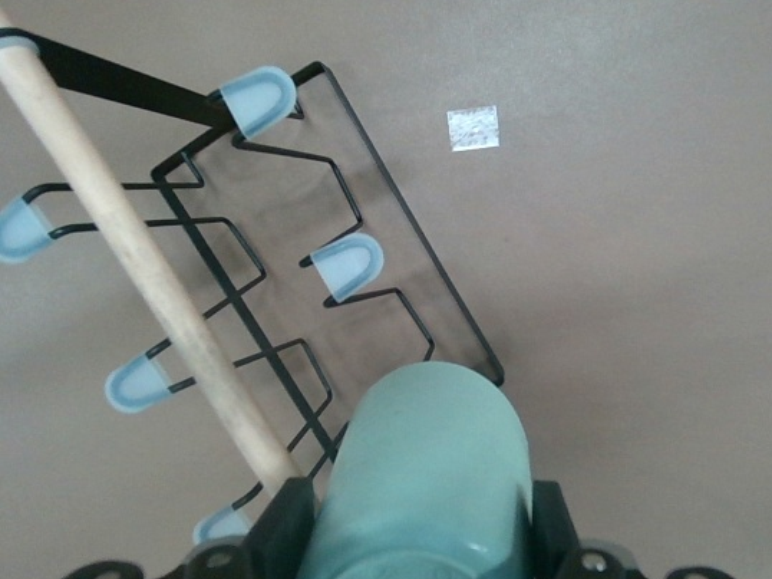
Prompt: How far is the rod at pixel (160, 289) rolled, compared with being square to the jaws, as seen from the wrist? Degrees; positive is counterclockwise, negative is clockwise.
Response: 29

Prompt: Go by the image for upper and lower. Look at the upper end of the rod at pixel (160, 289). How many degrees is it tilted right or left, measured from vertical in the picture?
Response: 33° left

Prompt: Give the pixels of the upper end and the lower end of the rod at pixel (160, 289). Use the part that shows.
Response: (1, 42) and (286, 484)

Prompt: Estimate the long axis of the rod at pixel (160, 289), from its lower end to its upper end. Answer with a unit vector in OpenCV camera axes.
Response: [-0.51, -0.86, -0.02]

